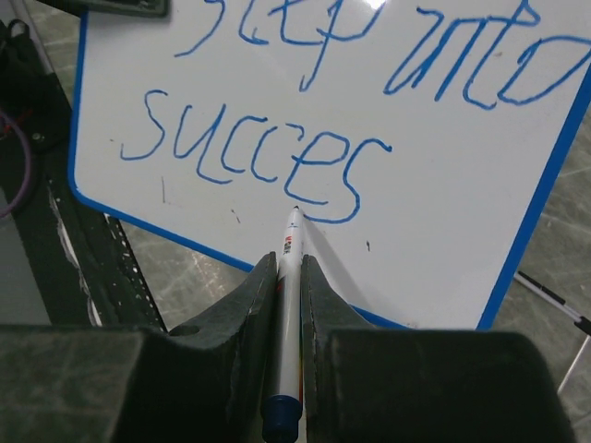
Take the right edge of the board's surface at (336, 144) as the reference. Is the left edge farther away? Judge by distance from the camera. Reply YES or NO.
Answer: YES
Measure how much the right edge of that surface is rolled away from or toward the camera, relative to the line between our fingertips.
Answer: Toward the camera by 19 degrees
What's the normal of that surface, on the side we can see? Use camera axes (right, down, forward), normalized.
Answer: x=-0.36, y=0.14, z=-0.92
